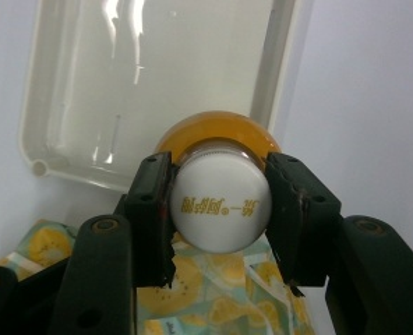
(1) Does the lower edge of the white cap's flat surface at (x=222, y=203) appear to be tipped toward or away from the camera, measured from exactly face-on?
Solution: away
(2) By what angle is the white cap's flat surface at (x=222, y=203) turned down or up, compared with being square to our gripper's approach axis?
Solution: up by 9 degrees
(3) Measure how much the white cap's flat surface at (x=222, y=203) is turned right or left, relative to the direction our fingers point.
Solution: left by 3 degrees
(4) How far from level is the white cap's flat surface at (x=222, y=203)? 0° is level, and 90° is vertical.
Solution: 3 degrees
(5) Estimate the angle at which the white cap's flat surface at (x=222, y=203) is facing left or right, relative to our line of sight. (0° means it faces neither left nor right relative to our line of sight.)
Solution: right by 3 degrees
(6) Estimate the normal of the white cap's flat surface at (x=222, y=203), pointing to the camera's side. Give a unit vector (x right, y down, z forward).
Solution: x=0.00, y=0.14, z=-0.99
